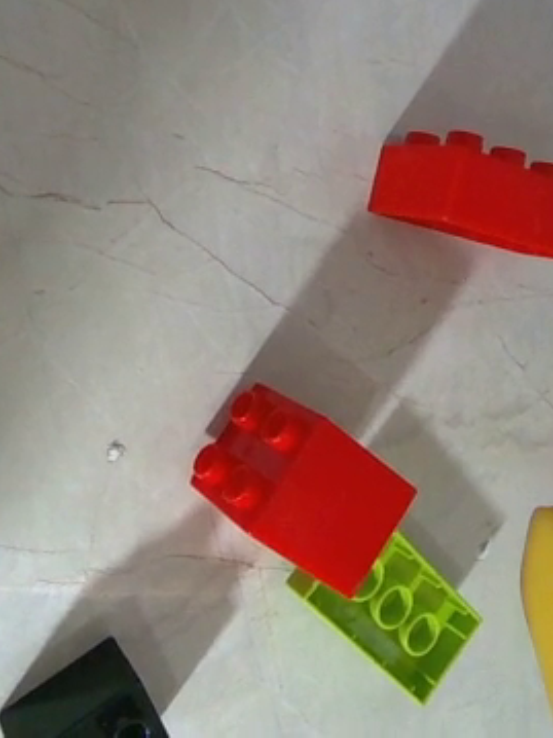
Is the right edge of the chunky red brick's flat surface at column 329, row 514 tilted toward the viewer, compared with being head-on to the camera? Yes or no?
no

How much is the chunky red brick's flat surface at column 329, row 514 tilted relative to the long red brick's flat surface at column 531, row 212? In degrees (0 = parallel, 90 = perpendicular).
3 degrees

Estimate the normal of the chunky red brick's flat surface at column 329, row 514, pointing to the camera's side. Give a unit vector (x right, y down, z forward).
(0.49, 0.22, -0.84)

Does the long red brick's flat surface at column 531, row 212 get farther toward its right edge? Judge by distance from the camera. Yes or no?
yes

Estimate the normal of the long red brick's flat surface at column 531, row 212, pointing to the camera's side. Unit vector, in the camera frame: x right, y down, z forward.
(0.49, 0.27, -0.83)

